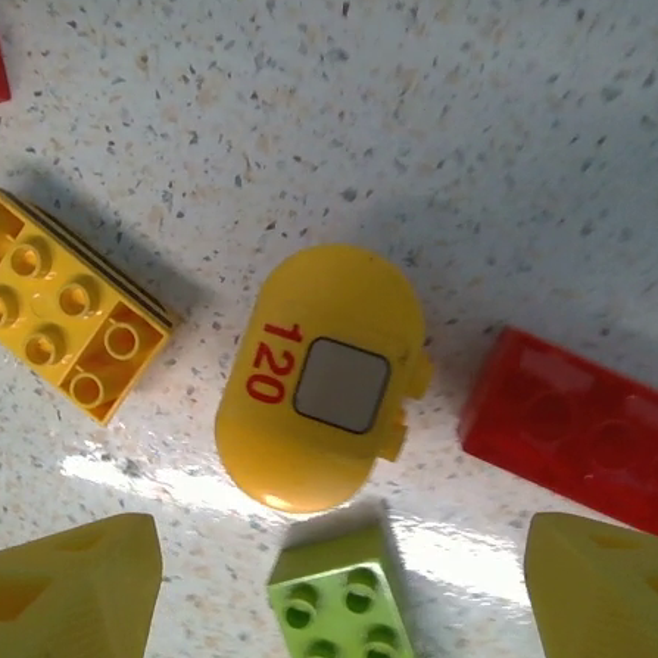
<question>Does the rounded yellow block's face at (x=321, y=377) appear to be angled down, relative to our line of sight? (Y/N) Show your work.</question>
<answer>Normal (right, down, forward): x=-0.11, y=0.09, z=-0.99
Result: Y</answer>
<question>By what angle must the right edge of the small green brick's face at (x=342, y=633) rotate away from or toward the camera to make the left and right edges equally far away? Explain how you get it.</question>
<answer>Normal (right, down, forward): x=-0.13, y=0.06, z=-0.99
Result: turn it away from the camera by 7°</answer>
